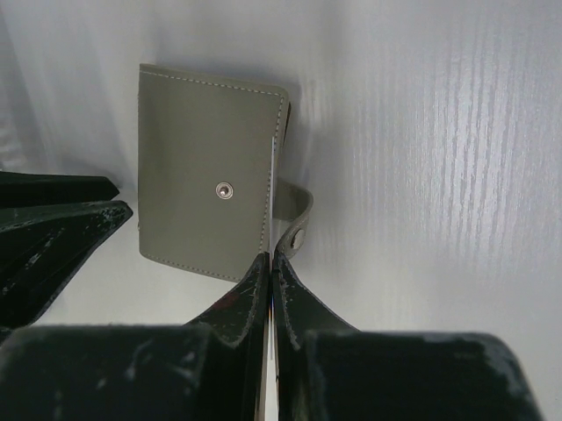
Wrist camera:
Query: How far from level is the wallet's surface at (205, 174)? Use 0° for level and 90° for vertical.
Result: 2°.
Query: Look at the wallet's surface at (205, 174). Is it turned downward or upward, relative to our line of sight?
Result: Down.
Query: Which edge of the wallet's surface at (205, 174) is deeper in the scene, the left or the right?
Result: Left.
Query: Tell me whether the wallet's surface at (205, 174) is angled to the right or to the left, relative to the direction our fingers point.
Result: Left.
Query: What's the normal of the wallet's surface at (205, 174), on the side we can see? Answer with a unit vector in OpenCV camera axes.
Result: (-0.23, 0.36, -0.90)
